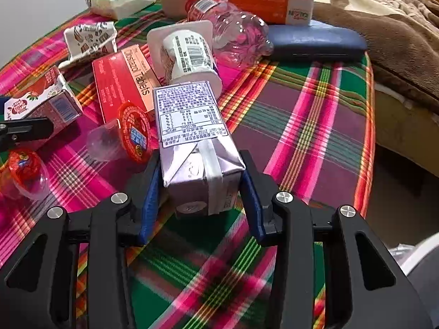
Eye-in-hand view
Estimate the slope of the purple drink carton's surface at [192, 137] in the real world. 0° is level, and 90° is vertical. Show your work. Normal (right, down, forward): [0.03, -0.51, -0.86]
Up: [0.00, -0.47, -0.88]
Result: 3 degrees
